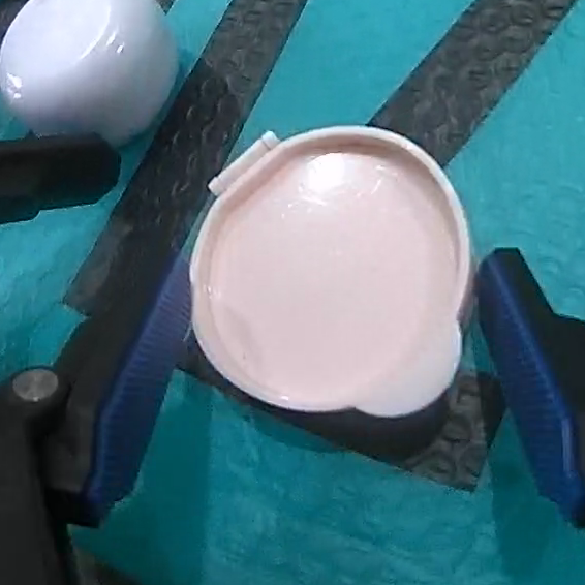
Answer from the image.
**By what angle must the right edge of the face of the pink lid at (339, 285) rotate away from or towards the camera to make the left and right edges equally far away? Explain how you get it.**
Normal (right, down, forward): [-0.28, -0.16, -0.94]
Result: Turn it 13 degrees away from the camera

